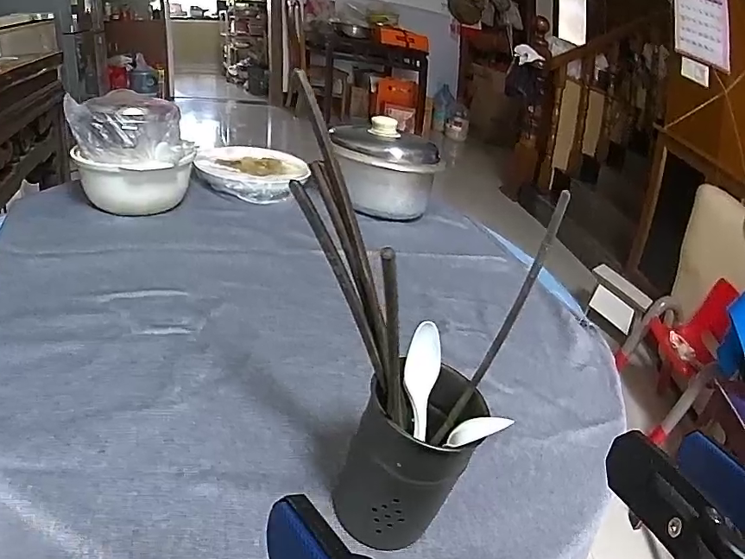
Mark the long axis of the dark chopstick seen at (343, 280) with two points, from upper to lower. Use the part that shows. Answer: (294, 180) and (385, 383)
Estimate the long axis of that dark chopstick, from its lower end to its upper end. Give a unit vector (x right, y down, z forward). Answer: x=-0.40, y=-0.89, z=-0.21
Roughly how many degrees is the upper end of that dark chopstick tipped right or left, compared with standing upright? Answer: Left by 37 deg.
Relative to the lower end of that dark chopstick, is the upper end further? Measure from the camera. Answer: No.
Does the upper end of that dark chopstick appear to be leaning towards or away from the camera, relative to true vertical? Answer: Away.
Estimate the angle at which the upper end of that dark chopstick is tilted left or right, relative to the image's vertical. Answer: Left by 24 deg.
